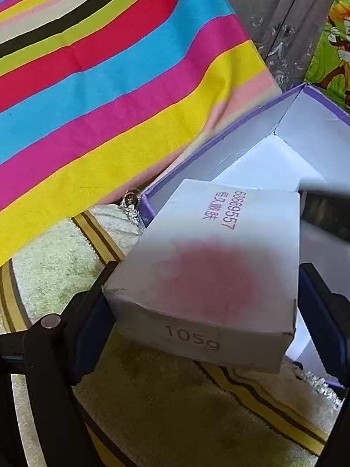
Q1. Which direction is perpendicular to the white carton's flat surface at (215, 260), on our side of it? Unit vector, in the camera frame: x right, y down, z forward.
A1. x=-0.11, y=-0.76, z=-0.65

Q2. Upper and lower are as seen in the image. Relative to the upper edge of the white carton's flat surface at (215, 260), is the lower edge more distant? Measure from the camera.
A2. no

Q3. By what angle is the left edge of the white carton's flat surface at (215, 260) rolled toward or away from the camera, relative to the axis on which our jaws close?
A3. 3 deg away

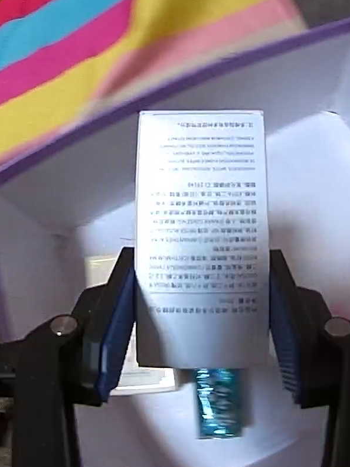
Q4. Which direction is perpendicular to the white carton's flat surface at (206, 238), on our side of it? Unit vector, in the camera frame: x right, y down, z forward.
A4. x=-0.10, y=-0.04, z=-0.99

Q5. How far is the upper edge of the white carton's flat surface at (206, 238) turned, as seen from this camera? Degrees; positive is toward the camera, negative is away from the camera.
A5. -2

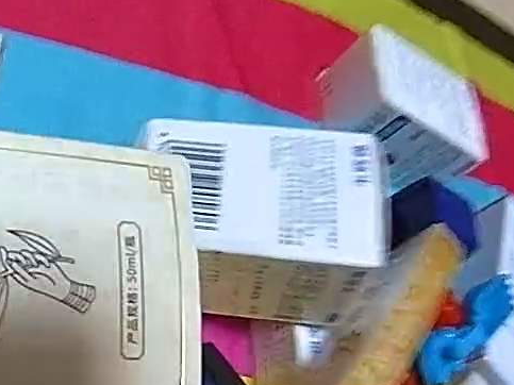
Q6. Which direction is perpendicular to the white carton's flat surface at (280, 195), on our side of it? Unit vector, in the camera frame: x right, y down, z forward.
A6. x=0.11, y=-0.52, z=-0.85

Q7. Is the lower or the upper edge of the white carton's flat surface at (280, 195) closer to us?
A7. lower

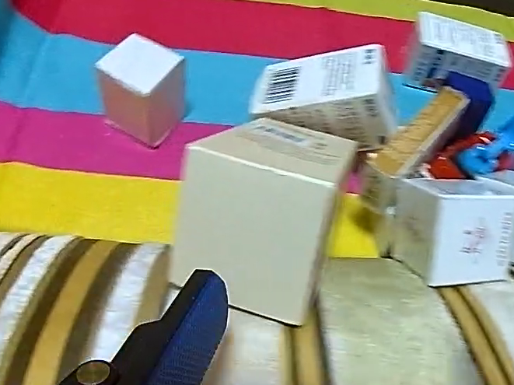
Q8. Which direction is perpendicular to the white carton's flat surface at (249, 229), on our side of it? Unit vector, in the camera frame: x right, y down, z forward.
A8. x=-0.31, y=0.22, z=-0.92

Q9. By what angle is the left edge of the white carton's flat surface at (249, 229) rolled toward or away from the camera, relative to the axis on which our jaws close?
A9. 5 deg away

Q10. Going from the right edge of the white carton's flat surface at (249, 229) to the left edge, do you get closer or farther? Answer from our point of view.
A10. farther

